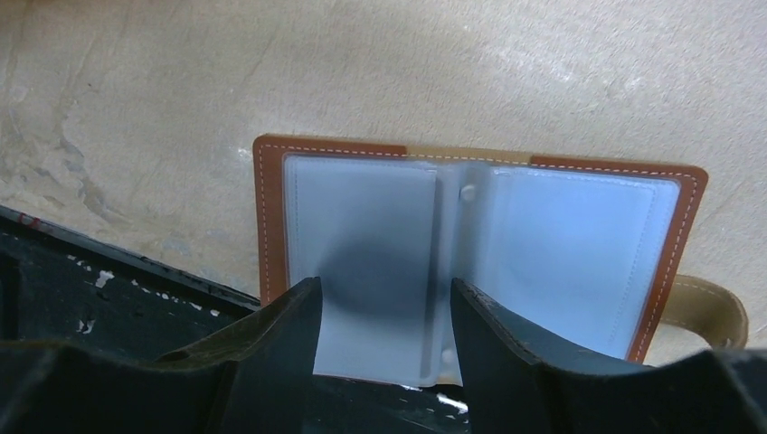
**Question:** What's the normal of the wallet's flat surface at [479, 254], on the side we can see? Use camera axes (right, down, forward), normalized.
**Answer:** [-0.12, 0.31, -0.94]

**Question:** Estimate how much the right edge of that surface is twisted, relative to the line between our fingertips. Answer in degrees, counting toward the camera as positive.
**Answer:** 6

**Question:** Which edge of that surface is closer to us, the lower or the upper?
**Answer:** the upper edge

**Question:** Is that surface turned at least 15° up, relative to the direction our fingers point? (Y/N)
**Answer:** Y

